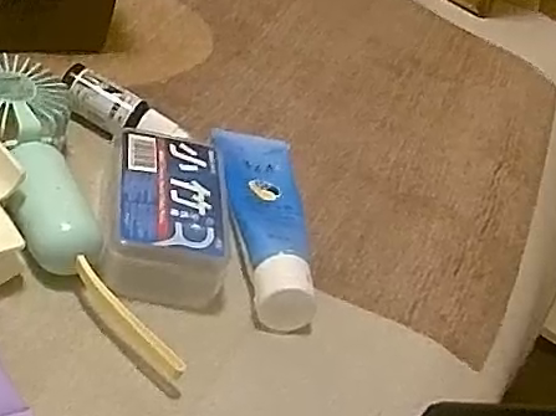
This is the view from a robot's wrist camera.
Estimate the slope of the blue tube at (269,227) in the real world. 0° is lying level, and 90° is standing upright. 10°
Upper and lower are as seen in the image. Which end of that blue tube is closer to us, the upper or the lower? lower
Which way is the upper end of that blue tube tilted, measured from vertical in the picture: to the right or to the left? left
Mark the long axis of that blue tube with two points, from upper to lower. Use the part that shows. (248,122) and (287,332)
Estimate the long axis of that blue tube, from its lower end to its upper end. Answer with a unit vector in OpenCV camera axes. [-0.12, -0.54, 0.83]
